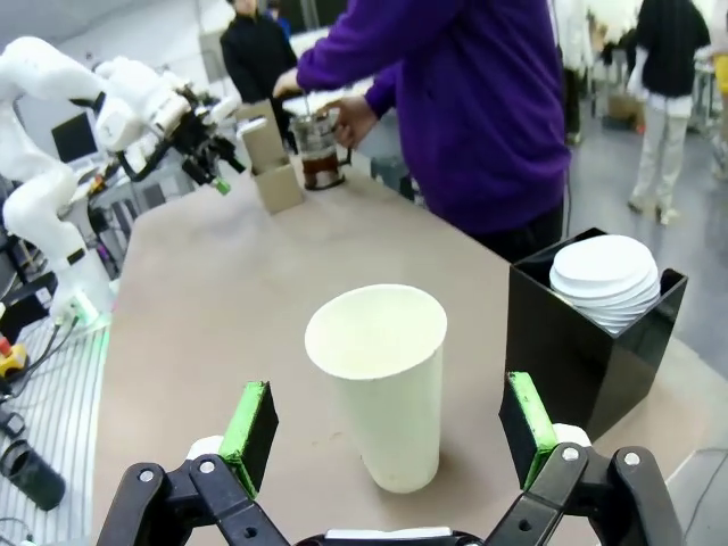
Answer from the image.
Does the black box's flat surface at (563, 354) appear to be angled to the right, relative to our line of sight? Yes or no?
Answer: no
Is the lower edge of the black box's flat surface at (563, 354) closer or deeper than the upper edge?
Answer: deeper
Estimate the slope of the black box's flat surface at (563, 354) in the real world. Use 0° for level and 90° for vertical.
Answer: 90°
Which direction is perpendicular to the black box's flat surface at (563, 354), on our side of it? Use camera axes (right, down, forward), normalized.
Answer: (-0.89, 0.36, -0.26)
